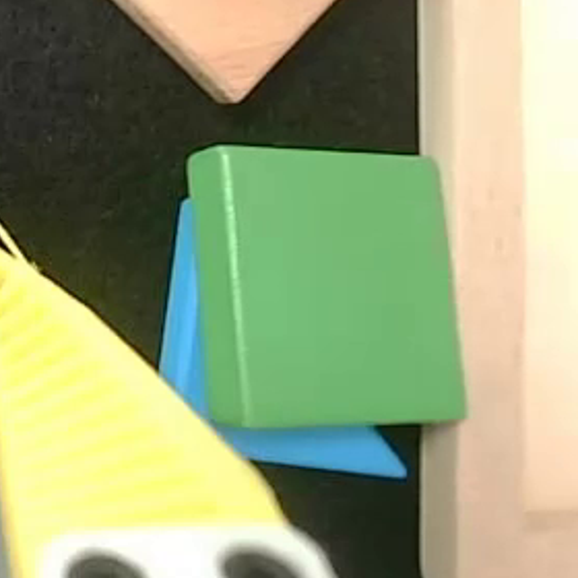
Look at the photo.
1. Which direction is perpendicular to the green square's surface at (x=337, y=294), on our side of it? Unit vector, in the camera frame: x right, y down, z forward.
[0.55, 0.01, -0.84]
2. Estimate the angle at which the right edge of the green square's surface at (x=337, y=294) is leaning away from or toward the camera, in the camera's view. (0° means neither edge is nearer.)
Away by 36 degrees.
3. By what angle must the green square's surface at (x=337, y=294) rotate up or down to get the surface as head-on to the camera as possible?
Turn it up by 1 degree.
